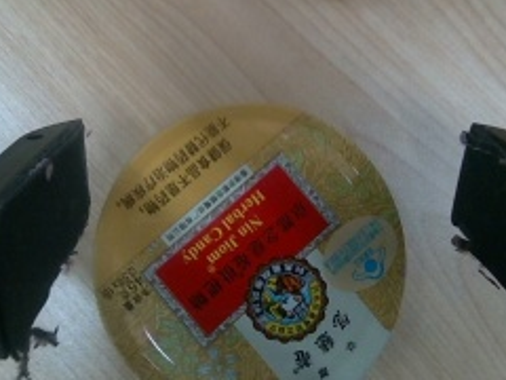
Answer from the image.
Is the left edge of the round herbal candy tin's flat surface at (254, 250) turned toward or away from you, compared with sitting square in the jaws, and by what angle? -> 3° toward me.
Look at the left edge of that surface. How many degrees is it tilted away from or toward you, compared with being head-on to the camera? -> 7° toward me.
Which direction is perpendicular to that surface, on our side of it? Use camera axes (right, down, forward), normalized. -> x=0.11, y=0.02, z=-0.99
